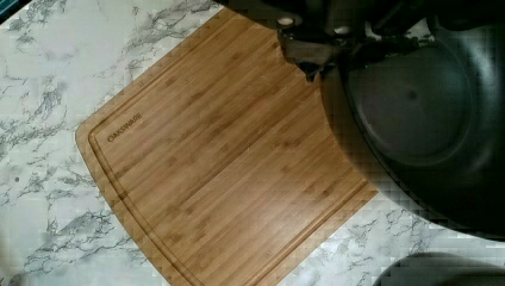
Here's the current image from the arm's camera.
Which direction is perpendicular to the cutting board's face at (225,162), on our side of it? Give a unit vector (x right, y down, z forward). x=-0.10, y=-0.16, z=-0.98
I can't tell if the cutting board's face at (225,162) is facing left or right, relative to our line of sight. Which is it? Left
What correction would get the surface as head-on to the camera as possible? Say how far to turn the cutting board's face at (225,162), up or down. Turn it 7° down
